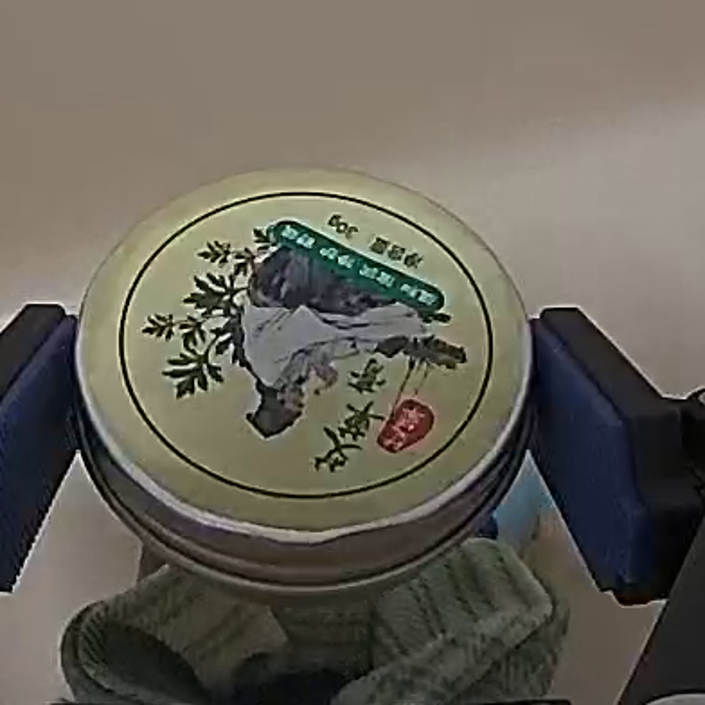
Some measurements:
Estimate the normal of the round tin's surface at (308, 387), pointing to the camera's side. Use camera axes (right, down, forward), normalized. (0.08, -0.38, -0.92)
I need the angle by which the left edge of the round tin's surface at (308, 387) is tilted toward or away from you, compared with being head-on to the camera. toward by 3°
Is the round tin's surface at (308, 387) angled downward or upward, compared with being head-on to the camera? up
